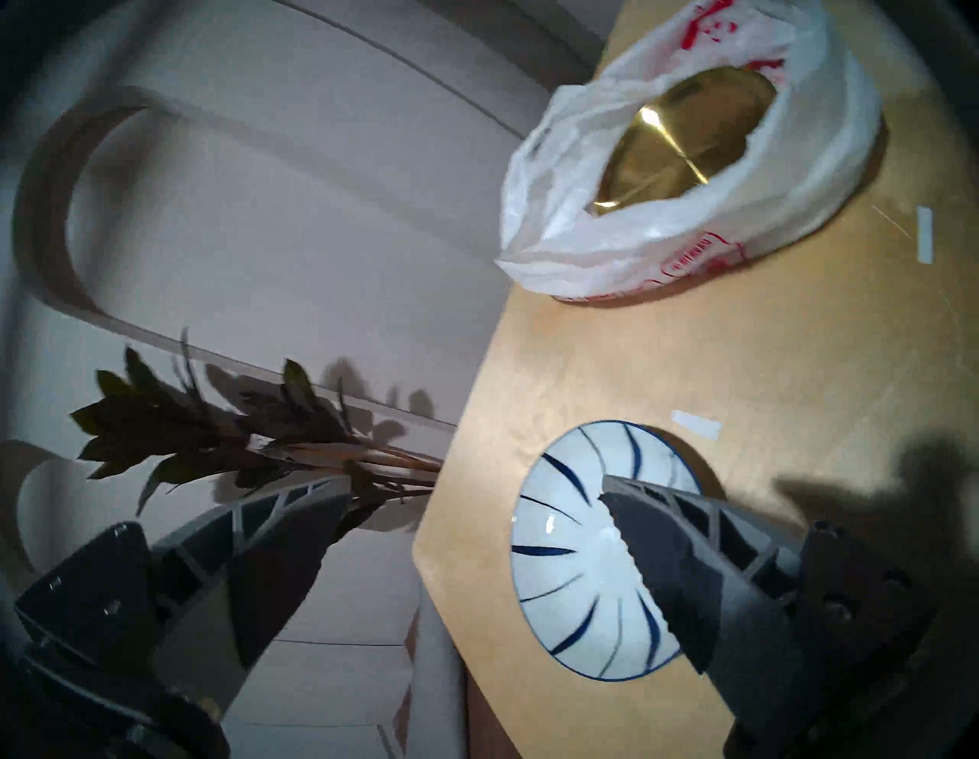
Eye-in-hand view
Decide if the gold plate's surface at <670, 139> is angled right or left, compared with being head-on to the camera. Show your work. Normal (right, down, forward): x=-0.80, y=-0.14, z=-0.59
Result: left
